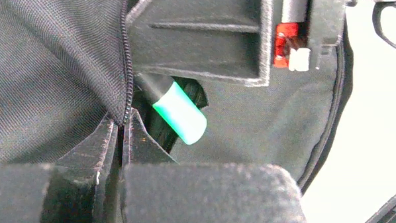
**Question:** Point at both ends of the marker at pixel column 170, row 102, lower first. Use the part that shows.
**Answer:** column 202, row 135 and column 140, row 70

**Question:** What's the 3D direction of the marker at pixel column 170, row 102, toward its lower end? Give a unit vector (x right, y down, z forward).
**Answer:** (0.56, 0.62, 0.55)

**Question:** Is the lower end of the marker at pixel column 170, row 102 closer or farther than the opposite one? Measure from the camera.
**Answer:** Farther.

